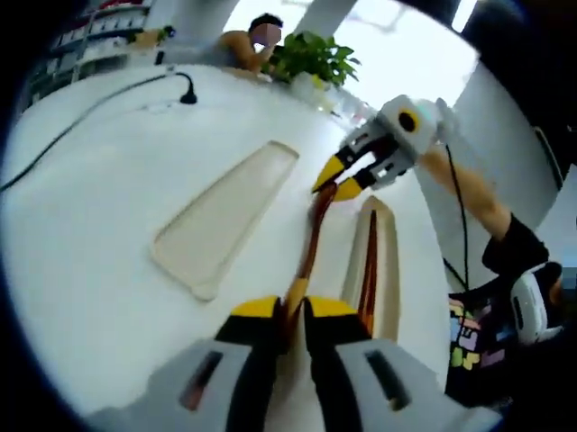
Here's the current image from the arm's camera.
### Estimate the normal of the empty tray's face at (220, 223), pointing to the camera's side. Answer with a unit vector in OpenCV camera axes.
(0.41, -0.64, -0.65)

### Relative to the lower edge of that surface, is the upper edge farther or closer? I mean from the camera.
Farther

